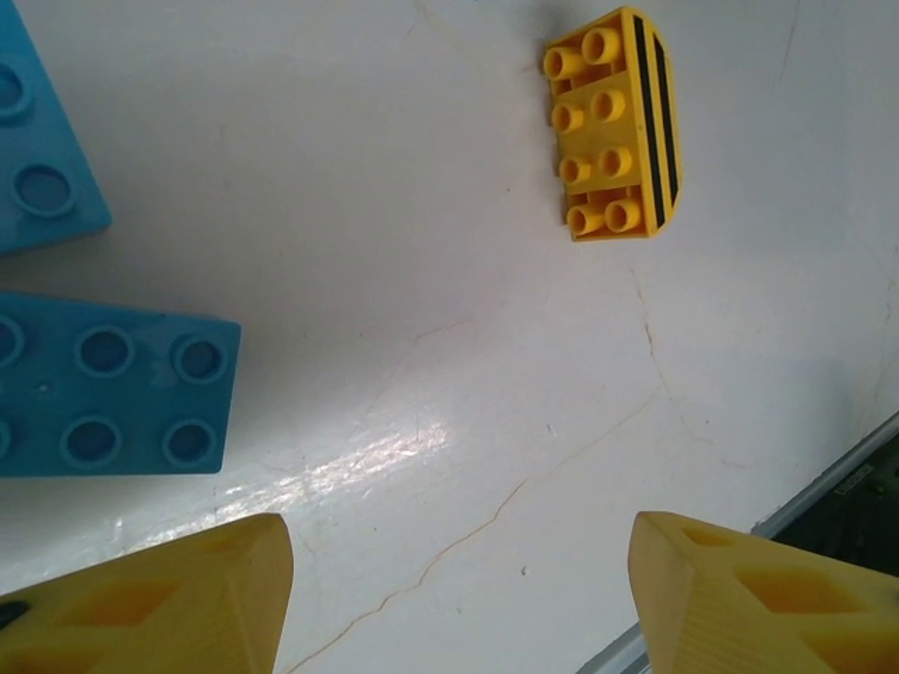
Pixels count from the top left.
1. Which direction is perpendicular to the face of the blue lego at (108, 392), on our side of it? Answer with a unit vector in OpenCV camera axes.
(0.56, 0.07, -0.83)
